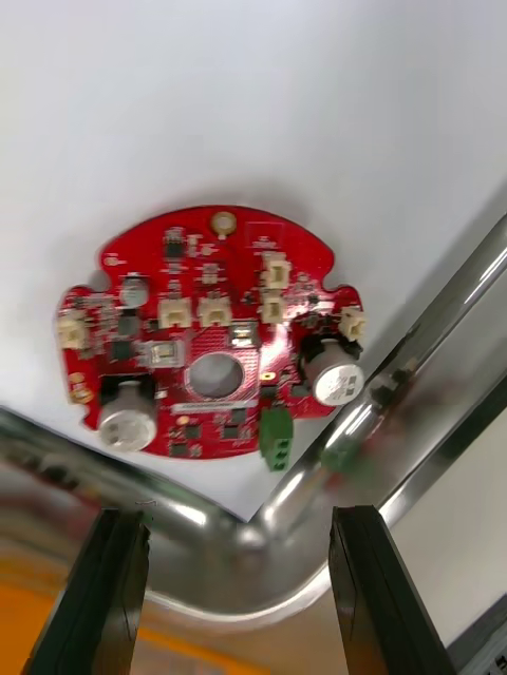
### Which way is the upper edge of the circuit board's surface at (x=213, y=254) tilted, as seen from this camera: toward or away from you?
Toward.

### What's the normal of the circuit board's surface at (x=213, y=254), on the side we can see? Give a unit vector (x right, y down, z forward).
[0.19, 0.51, -0.84]

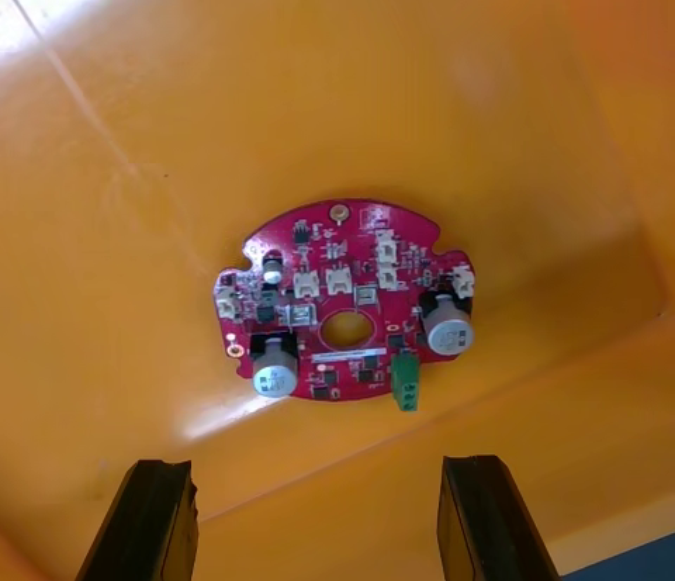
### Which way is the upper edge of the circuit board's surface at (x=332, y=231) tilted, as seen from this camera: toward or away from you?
Toward.

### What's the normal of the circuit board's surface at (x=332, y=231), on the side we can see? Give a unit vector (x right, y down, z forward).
[0.06, 0.60, -0.80]

